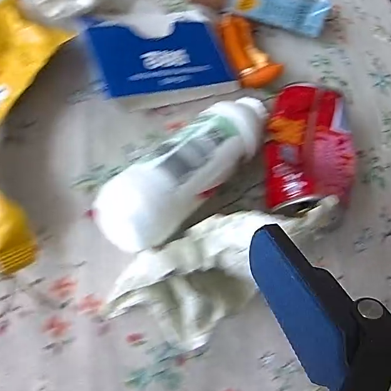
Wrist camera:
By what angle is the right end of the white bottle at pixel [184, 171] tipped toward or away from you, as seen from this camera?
35° away.

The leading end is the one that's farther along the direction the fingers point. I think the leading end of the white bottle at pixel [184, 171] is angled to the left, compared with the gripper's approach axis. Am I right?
No.

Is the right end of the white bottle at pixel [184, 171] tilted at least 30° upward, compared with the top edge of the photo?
Yes.

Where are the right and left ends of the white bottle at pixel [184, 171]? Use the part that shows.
[262, 103] and [103, 234]

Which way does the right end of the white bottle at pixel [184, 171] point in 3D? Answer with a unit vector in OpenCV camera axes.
x=0.64, y=-0.56, z=0.52

